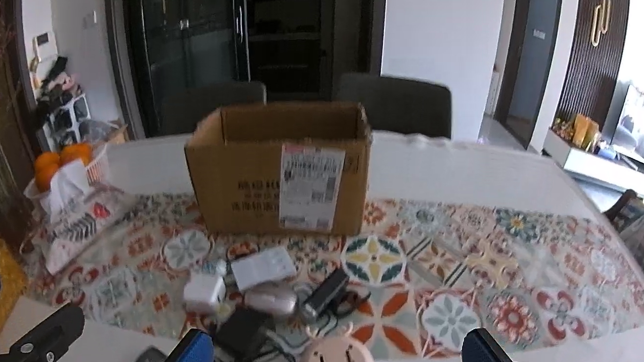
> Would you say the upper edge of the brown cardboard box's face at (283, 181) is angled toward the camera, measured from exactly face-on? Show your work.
Normal (right, down, forward): x=-0.07, y=0.53, z=-0.85
Result: Yes.
